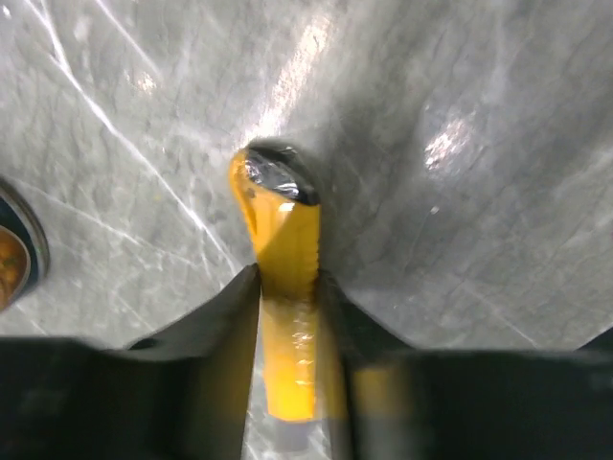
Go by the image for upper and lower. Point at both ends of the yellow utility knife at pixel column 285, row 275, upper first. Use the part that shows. column 273, row 139 and column 297, row 421
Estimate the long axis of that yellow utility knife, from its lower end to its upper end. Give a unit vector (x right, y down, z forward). (-0.05, -0.90, -0.44)
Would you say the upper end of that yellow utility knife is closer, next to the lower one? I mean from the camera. Yes.
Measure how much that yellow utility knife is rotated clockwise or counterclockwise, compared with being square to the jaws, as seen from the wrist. Counterclockwise by 3 degrees.
